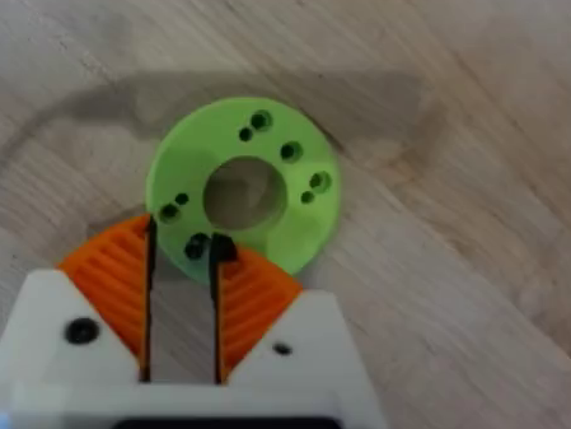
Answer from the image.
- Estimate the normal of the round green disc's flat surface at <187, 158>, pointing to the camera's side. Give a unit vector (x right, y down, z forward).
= x=0.26, y=0.18, z=-0.95
